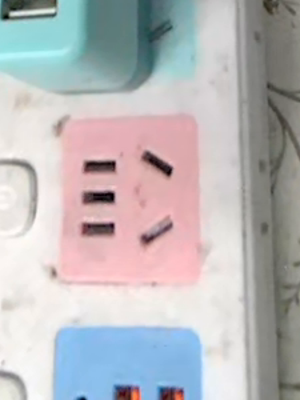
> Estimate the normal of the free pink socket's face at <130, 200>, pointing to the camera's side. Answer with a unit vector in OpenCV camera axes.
x=-0.29, y=-0.02, z=-0.96
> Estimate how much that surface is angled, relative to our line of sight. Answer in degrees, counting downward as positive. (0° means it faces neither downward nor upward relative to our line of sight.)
-1
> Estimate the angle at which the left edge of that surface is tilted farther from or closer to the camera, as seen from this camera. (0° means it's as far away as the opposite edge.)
18 degrees farther
